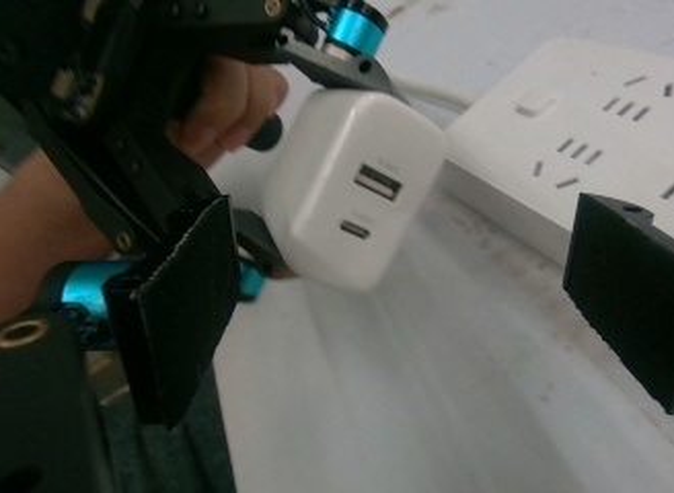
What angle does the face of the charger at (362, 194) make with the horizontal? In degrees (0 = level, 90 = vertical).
64°

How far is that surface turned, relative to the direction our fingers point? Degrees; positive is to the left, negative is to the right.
-11

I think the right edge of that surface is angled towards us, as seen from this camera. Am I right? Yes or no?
No

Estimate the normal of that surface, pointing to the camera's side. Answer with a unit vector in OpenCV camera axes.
(0.14, 0.24, -0.96)

